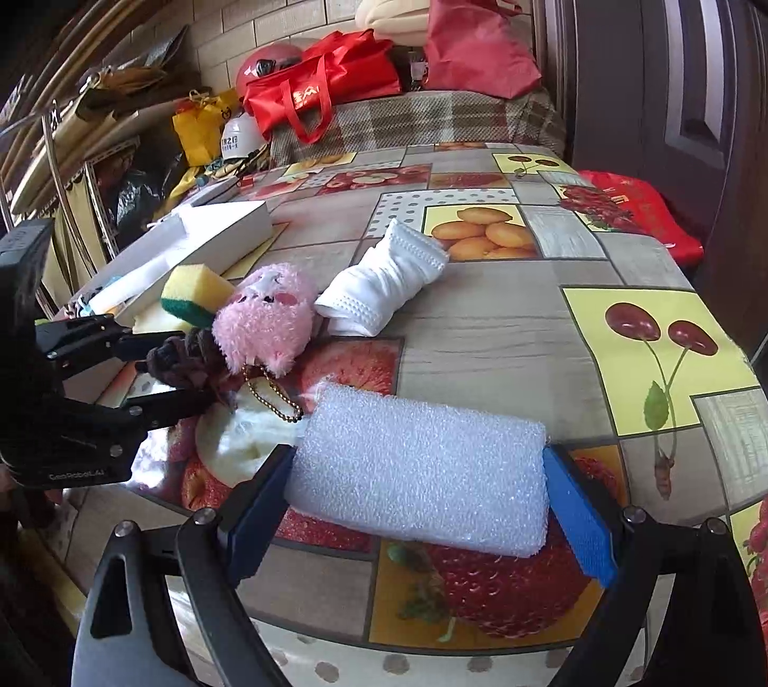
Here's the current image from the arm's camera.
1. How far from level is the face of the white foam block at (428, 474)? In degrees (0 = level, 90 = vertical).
8 degrees.
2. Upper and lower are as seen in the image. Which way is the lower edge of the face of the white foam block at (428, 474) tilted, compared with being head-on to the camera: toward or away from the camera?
Toward.
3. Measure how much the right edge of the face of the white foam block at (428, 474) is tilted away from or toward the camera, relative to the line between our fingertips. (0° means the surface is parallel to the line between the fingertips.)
0 degrees.
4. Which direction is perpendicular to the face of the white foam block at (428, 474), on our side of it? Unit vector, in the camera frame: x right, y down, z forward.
x=-0.07, y=-0.65, z=-0.75
